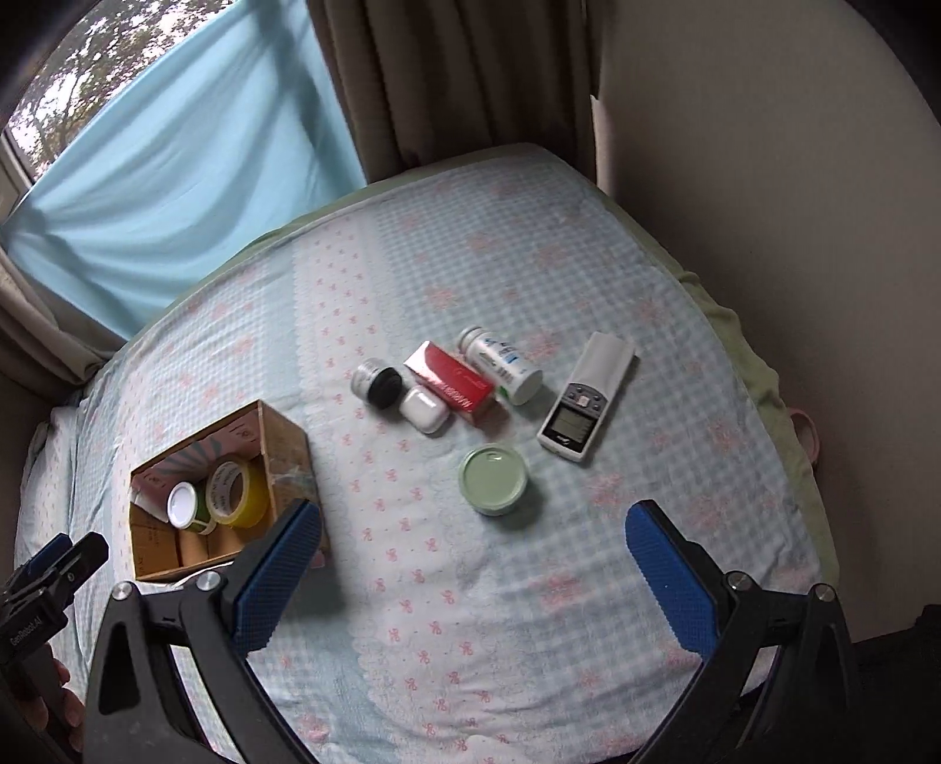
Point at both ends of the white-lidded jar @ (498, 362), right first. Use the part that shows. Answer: (534, 394) and (461, 331)
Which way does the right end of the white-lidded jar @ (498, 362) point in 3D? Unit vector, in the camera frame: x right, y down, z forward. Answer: x=0.63, y=0.60, z=-0.50
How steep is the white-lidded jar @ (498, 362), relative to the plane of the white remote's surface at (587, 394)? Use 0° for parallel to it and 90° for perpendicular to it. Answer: 1°
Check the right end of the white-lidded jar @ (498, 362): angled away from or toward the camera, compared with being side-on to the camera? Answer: toward
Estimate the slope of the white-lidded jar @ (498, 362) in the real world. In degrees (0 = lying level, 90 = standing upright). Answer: 2°
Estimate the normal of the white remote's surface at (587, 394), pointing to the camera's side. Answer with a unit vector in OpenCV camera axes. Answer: x=-0.17, y=-0.50, z=-0.85
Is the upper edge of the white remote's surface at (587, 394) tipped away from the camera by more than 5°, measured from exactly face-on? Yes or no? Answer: yes
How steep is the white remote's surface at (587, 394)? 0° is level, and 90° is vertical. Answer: 2°
